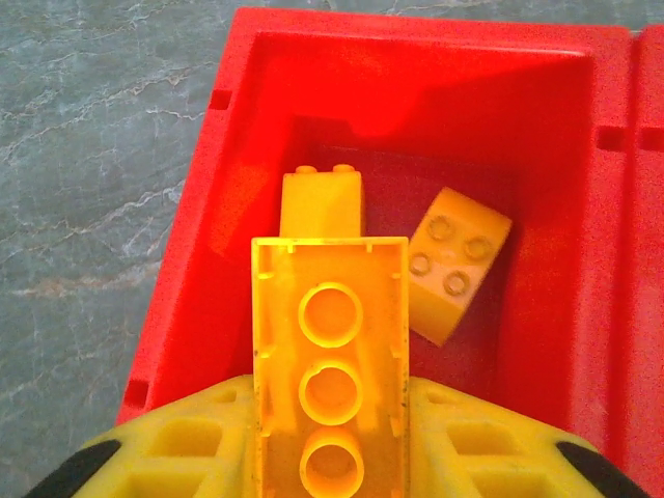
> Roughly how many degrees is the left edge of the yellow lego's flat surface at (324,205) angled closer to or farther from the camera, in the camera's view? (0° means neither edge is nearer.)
Farther from the camera by 5°.
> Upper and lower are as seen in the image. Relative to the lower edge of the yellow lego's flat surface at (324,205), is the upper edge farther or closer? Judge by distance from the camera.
Farther.
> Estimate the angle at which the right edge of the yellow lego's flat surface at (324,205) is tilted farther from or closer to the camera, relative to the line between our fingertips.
Closer to the camera by 3°.
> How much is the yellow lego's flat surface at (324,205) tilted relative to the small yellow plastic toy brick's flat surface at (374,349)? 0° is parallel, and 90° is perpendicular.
11°.
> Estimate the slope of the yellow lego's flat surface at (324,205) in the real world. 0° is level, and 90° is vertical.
6°.
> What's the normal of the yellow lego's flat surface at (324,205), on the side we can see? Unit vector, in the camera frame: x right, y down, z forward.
x=-0.07, y=-0.22, z=-0.97
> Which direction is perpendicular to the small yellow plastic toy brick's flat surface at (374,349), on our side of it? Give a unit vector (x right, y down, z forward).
x=-0.02, y=-0.03, z=-1.00
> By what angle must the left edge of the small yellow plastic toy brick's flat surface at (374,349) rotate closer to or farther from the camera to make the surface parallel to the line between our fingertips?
0°.
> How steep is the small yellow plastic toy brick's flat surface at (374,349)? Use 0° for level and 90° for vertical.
14°.
